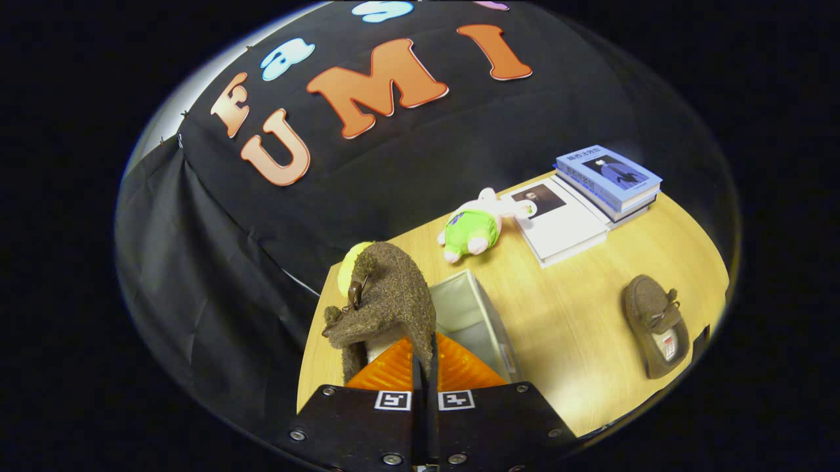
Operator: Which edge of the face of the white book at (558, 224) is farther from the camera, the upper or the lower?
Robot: upper
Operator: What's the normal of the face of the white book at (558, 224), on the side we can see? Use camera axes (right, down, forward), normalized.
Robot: x=-0.50, y=-0.68, z=-0.54
